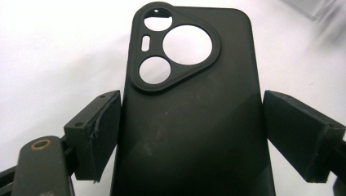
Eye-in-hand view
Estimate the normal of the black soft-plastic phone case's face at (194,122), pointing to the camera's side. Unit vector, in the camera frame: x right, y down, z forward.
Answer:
(0.02, -0.28, -0.96)
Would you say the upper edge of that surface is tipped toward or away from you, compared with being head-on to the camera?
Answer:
Away
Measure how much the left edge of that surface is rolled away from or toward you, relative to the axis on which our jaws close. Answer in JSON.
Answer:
{"direction": "toward", "degrees": 1}
